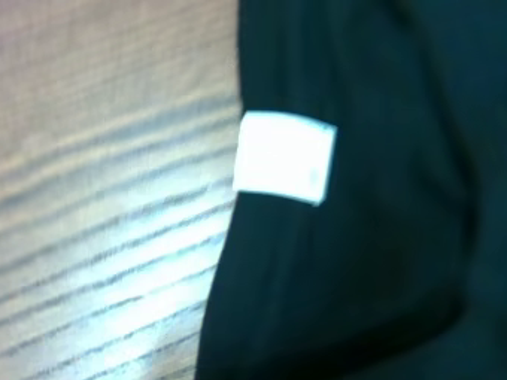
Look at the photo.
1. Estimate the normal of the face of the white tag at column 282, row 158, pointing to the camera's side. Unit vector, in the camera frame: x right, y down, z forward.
x=0.01, y=-0.17, z=-0.99
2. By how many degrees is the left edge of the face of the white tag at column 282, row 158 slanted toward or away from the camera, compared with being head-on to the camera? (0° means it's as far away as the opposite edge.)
Toward the camera by 4°.
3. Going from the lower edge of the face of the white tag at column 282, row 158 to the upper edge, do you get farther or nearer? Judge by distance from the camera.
Farther.
